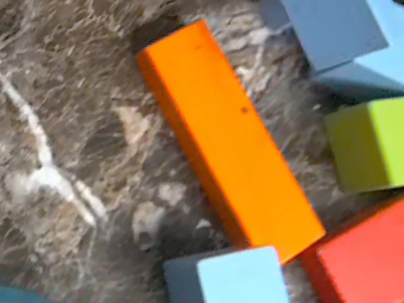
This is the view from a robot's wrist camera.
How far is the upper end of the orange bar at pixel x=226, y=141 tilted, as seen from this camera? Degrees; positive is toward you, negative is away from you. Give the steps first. Ends: upper x=168, y=34; lower x=290, y=260
Axis, lower to upper (right, down, forward): x=-0.47, y=-0.88, z=-0.05
Result: 3
